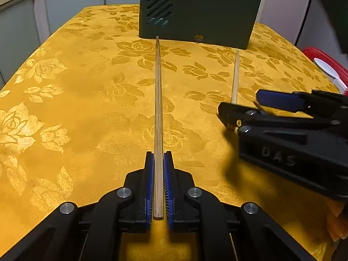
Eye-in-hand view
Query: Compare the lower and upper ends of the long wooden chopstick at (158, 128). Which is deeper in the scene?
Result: Upper.
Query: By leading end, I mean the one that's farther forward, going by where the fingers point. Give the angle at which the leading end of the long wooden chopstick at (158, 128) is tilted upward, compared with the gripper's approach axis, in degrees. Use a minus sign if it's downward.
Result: 28
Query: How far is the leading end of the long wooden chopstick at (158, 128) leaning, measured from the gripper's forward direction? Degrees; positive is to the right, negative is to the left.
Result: 1
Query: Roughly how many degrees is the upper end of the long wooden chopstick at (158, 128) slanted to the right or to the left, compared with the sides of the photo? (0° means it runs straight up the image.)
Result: 0°.
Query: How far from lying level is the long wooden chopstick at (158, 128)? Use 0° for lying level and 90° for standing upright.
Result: 2°.
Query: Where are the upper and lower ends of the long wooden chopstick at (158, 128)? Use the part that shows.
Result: (157, 36) and (159, 220)
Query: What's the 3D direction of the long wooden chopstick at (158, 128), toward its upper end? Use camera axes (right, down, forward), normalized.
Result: [-0.06, -0.75, 0.65]
